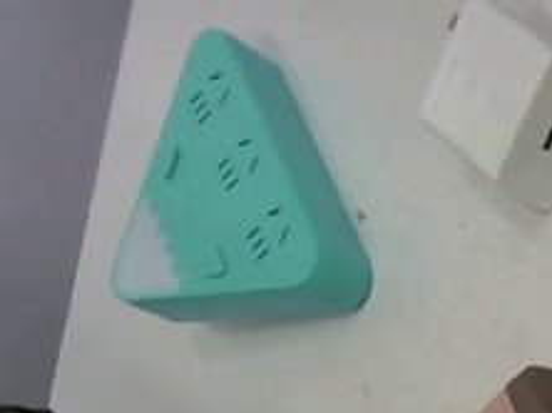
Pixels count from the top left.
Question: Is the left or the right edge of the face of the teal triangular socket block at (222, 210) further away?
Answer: Left

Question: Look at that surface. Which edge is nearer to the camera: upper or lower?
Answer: Lower

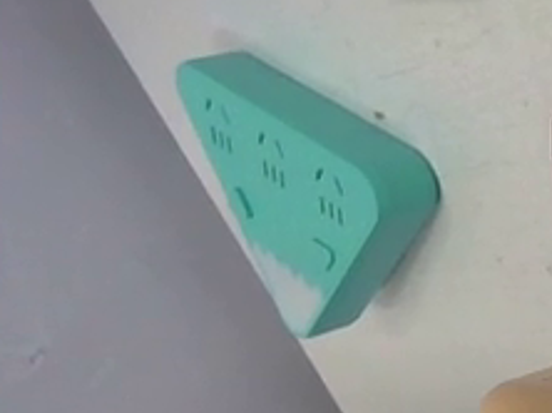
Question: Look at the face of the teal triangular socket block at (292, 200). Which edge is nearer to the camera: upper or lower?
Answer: Upper

